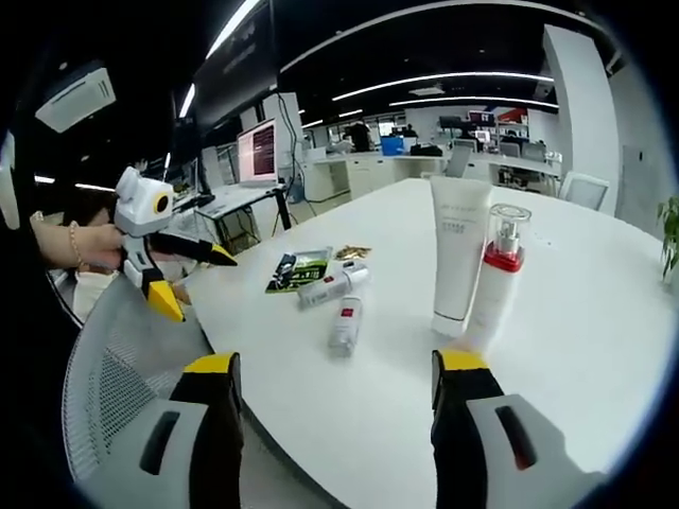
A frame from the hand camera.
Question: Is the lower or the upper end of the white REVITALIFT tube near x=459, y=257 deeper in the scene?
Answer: Lower

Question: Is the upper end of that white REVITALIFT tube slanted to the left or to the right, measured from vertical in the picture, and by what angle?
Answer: Right by 7°

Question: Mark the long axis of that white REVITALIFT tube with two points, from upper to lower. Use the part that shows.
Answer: x=463, y=177 and x=445, y=335

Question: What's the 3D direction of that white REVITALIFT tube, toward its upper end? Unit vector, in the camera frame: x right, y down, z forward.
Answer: x=-0.12, y=-0.90, z=-0.42

